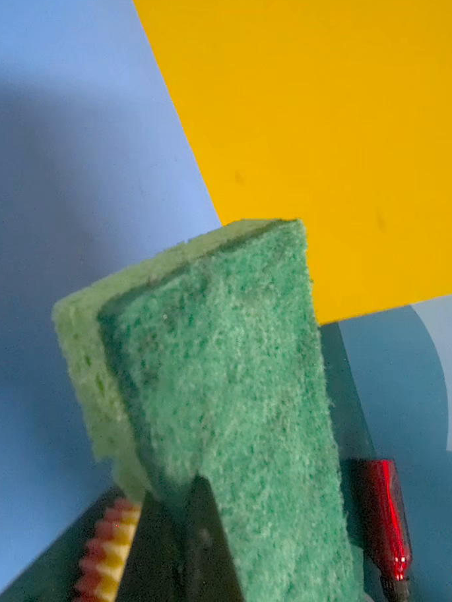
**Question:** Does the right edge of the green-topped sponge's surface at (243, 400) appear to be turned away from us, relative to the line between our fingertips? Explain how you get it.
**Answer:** Normal (right, down, forward): (0.79, 0.01, -0.61)
Line between the fingertips: (0.99, -0.01, 0.13)
Result: Yes

